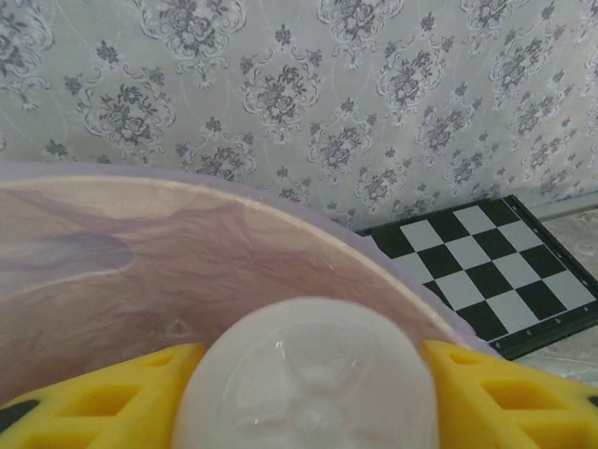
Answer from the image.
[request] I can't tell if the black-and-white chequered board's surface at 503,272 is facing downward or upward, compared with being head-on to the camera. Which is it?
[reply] Upward
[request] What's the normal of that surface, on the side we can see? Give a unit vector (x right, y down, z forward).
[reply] x=0.03, y=-0.63, z=-0.78
